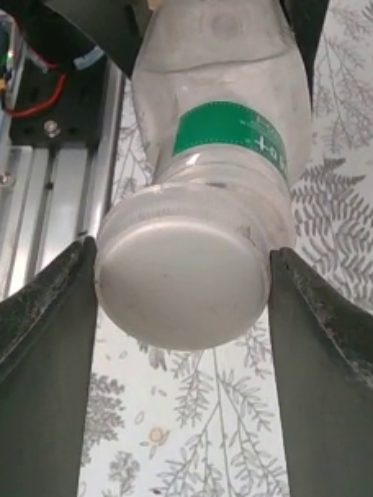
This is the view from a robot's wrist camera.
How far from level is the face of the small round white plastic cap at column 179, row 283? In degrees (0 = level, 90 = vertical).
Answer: 60°
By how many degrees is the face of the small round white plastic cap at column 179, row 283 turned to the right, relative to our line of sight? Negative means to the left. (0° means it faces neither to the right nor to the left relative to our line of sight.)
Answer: -2
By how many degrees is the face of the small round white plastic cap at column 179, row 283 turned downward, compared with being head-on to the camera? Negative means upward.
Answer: 39
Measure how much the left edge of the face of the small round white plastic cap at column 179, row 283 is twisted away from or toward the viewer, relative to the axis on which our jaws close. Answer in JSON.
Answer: {"direction": "none", "degrees": 0}
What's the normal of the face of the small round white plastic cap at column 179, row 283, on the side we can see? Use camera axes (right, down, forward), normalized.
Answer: x=-0.02, y=0.59, z=-0.81
